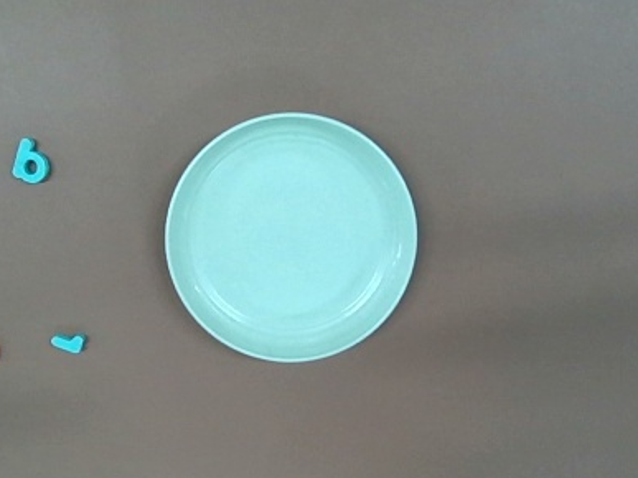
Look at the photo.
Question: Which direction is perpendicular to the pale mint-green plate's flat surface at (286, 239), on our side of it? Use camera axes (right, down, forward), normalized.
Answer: (0.08, 0.19, -0.98)

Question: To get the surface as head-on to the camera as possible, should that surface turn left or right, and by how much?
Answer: turn it left by 2°

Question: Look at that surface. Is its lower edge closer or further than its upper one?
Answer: further

